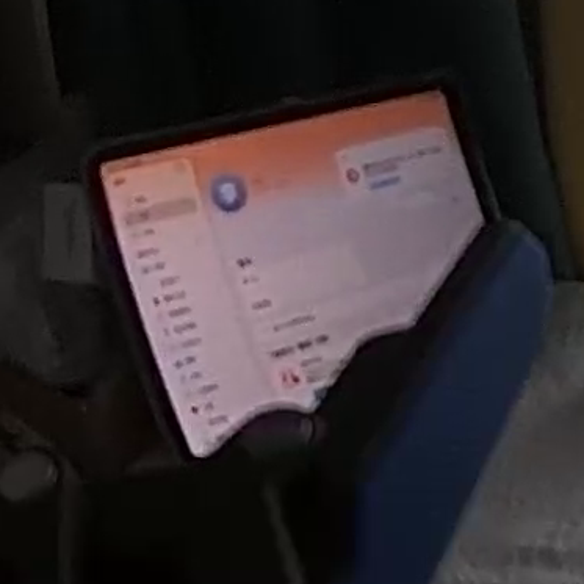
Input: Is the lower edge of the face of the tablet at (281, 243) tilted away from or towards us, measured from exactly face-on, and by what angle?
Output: 6 degrees towards
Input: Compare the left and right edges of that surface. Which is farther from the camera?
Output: right
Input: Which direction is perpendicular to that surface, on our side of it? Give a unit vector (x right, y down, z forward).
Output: (0.29, -0.06, -0.96)
